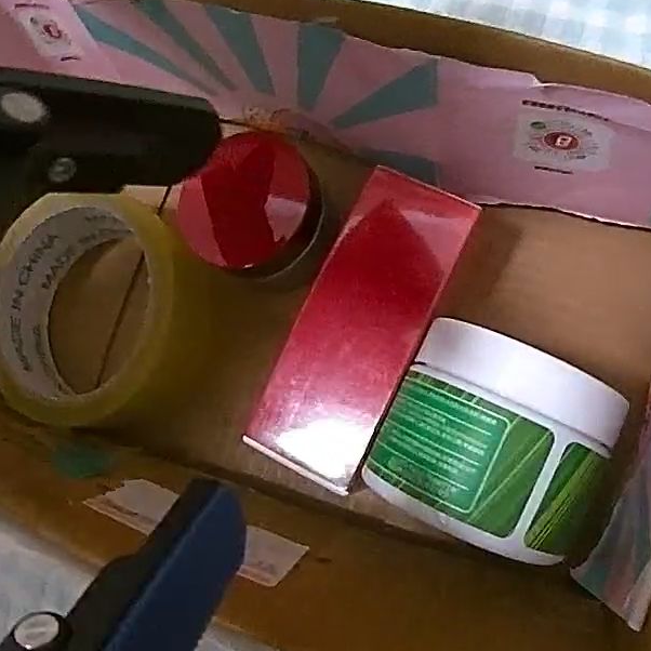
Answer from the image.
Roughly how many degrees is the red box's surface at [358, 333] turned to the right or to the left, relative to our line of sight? 14° left
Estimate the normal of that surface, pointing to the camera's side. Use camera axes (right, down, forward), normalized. x=-0.29, y=-0.17, z=-0.94
